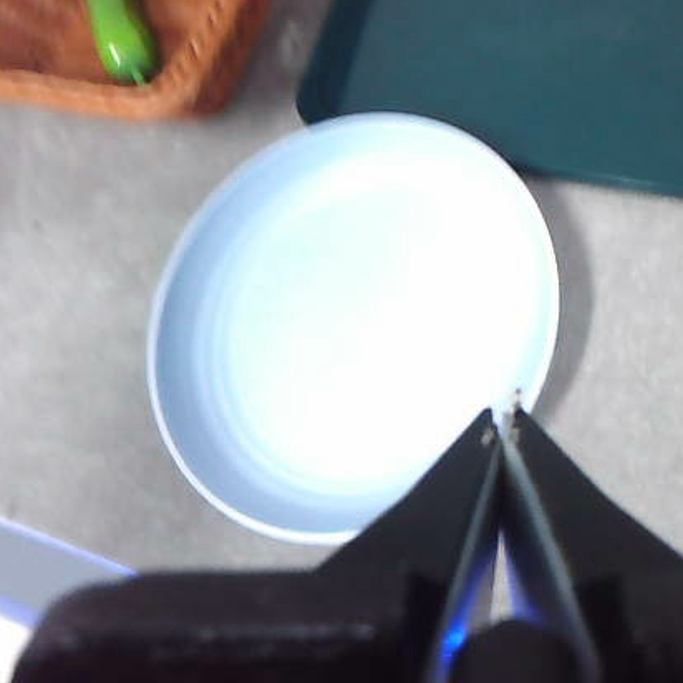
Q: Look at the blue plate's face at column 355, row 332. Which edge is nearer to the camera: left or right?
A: right
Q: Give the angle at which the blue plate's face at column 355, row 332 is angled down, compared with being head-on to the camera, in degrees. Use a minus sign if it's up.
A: -15
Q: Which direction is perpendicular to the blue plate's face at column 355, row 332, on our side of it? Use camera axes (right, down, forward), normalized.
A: (-0.45, -0.23, -0.86)
